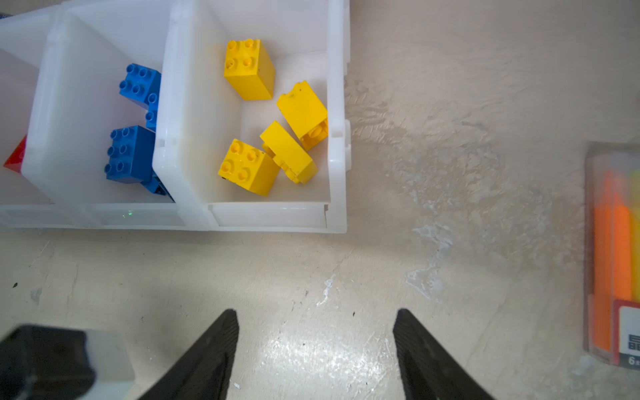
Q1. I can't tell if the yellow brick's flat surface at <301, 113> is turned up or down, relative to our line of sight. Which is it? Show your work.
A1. Normal (right, down, forward): x=-0.15, y=-0.12, z=-0.98
Result: up

